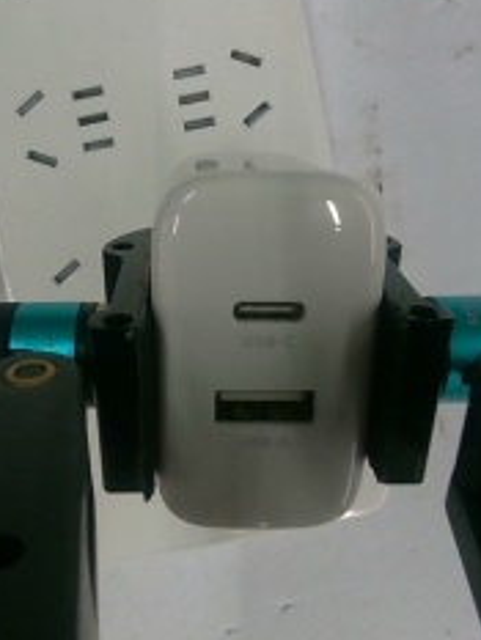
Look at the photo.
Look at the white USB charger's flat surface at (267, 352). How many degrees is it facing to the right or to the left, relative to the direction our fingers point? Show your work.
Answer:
Normal (right, down, forward): x=0.06, y=0.27, z=-0.96
Fingers: x=-0.07, y=-0.32, z=0.94
Result: To the left by 1°.
